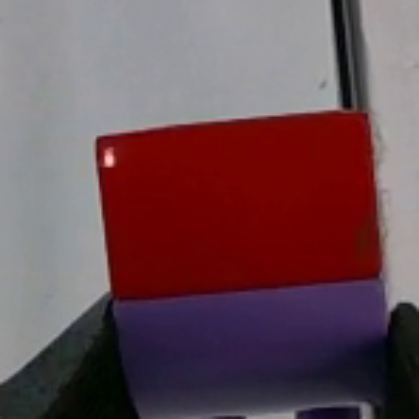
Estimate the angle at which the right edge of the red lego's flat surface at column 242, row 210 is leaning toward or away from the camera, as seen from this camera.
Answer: 3° toward the camera
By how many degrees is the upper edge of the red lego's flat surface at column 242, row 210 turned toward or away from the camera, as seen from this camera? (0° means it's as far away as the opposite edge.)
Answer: 5° toward the camera
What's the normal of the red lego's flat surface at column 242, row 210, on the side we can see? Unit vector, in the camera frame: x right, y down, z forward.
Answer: (-0.07, 0.08, -0.99)
